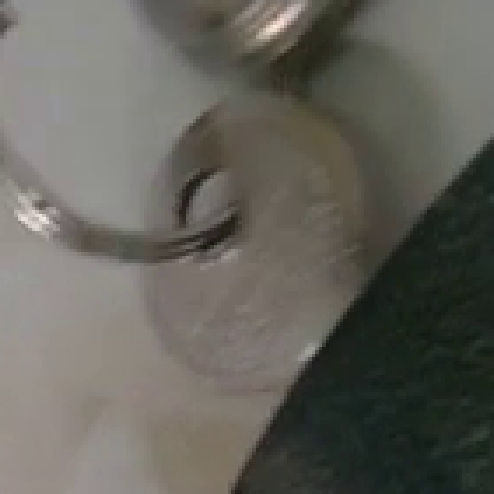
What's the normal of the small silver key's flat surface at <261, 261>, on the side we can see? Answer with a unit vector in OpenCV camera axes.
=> x=-0.60, y=-0.04, z=-0.80
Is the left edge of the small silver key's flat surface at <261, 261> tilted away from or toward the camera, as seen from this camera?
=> Away from the camera.
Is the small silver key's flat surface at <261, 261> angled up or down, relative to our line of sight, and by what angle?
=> 3 degrees up.
